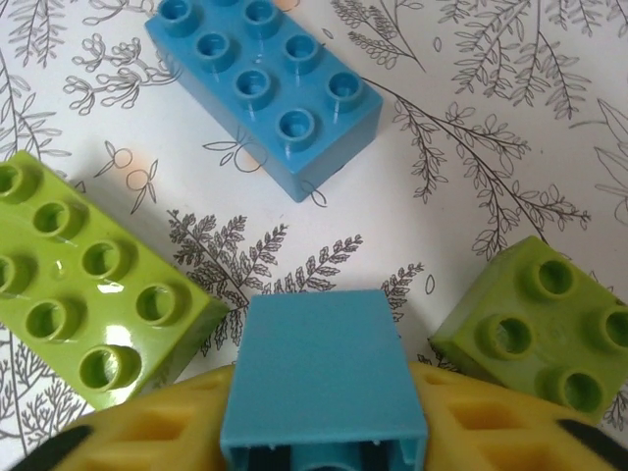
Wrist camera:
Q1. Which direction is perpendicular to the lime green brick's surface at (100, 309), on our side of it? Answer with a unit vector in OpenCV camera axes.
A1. (0.01, -0.30, -0.96)

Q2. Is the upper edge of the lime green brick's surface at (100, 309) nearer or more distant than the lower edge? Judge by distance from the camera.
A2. more distant

